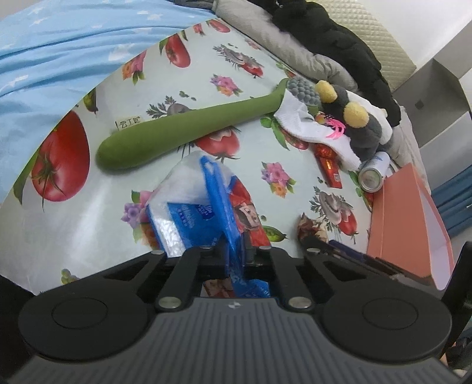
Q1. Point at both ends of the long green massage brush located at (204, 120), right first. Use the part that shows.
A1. (315, 84) and (99, 169)

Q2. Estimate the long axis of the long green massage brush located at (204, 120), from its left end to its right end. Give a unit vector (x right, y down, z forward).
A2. x=0.58, y=-0.49, z=0.65

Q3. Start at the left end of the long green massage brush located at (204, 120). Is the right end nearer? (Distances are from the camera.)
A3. no

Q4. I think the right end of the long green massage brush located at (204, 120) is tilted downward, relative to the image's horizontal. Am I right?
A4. no

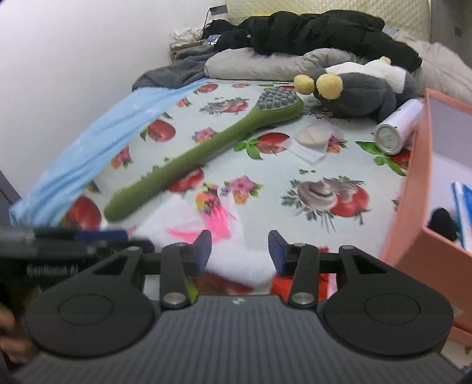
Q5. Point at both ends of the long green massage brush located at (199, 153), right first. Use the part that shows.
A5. (298, 94) and (106, 219)

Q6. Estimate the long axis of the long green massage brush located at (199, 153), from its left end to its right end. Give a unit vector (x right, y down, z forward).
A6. x=0.75, y=-0.57, z=0.34

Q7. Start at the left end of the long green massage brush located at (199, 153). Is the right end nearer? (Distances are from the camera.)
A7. no

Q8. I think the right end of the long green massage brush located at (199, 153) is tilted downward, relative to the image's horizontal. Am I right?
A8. no

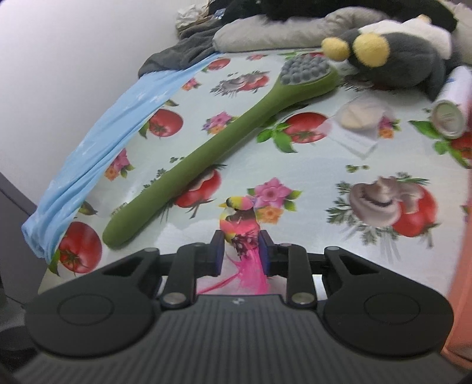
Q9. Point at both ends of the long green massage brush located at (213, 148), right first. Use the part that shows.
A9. (329, 62) and (106, 244)

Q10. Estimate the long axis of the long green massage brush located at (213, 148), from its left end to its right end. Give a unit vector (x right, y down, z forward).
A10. x=0.73, y=-0.66, z=0.17

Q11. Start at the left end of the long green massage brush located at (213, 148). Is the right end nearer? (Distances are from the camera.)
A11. no

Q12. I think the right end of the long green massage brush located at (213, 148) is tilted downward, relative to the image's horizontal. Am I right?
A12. no

